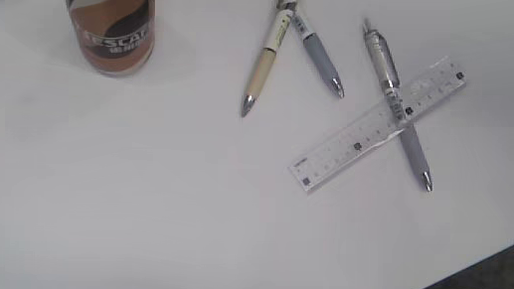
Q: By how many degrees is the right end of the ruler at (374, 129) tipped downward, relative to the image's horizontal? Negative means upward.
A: -35
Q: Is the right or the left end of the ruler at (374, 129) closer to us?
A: the left end
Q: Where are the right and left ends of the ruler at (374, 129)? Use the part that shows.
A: (461, 68) and (298, 181)
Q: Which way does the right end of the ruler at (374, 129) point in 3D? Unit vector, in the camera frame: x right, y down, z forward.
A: (0.80, -0.54, 0.28)
